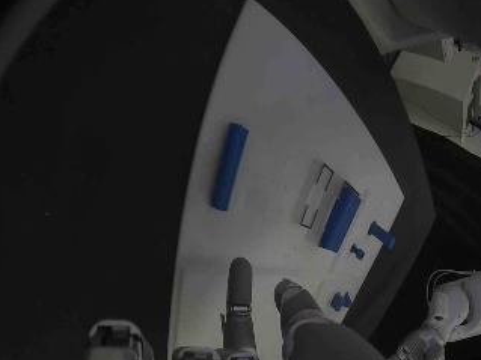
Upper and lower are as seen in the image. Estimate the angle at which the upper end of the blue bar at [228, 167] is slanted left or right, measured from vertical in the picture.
14 deg right.

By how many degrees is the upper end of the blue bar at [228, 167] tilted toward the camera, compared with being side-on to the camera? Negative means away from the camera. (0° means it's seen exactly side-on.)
3

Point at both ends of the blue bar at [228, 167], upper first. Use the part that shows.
[239, 125] and [218, 209]

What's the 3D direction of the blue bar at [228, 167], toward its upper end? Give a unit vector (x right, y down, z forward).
[0.30, -0.95, -0.08]

